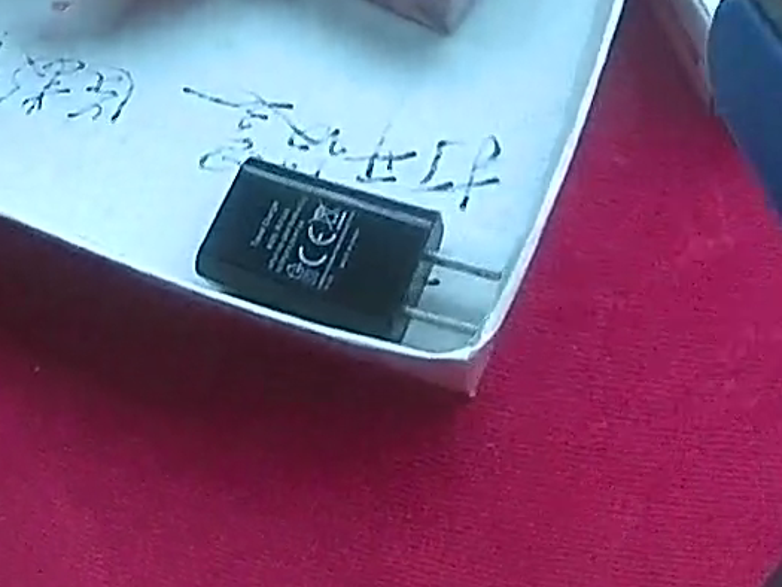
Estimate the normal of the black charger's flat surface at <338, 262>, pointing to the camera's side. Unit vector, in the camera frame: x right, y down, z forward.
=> (-0.13, -0.22, -0.97)
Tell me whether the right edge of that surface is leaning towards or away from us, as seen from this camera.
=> Towards us
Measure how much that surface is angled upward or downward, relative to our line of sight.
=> Upward by 15°
